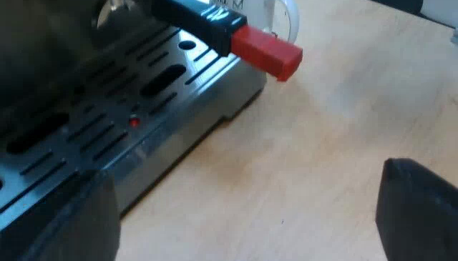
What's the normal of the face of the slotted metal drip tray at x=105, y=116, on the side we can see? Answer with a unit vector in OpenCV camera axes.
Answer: (0.02, -0.68, -0.73)
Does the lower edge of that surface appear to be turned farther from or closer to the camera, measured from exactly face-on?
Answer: Closer.
